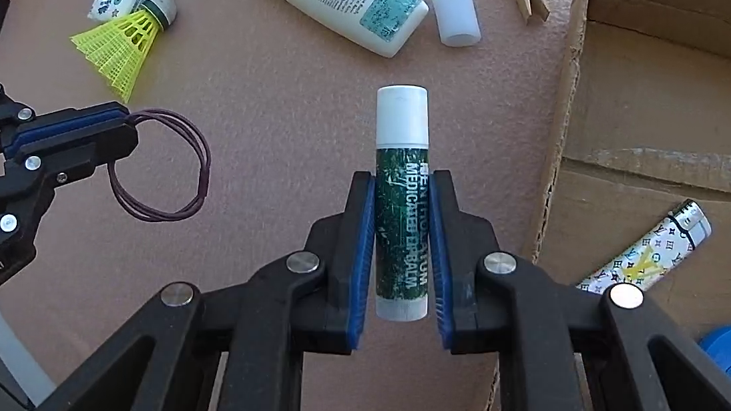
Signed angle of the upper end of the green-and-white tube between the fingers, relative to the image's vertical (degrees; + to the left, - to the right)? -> -1
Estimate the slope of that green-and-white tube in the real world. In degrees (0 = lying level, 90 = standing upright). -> 10 degrees
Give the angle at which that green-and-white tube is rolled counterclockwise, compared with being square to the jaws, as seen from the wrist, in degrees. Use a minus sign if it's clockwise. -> -1
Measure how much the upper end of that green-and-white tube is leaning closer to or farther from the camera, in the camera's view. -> closer to the camera by 4 degrees
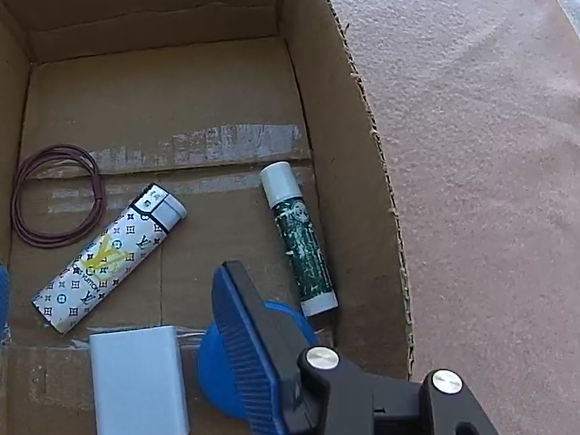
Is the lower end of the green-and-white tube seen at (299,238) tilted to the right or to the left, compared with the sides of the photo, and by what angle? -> to the right by 19 degrees
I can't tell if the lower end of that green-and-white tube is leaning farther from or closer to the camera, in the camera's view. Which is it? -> closer to the camera
